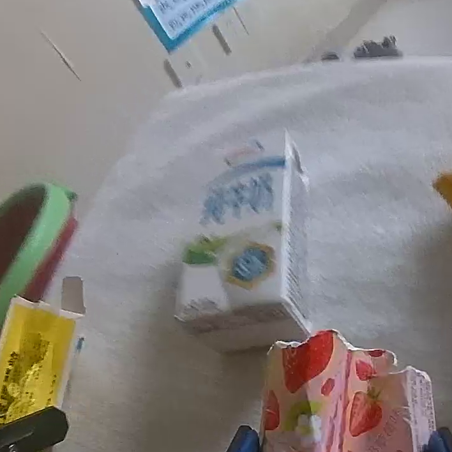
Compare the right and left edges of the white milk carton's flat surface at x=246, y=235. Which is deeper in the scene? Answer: Left
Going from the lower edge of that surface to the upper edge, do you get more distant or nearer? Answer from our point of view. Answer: More distant
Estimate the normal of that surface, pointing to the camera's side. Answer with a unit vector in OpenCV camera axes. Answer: x=-0.45, y=-0.60, z=-0.66
